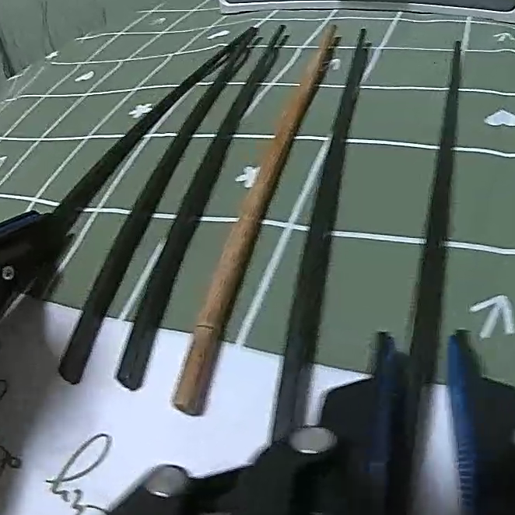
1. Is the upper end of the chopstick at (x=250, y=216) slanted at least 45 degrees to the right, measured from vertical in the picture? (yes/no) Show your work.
Ends: upper (x=337, y=27); lower (x=184, y=412)
Result: no
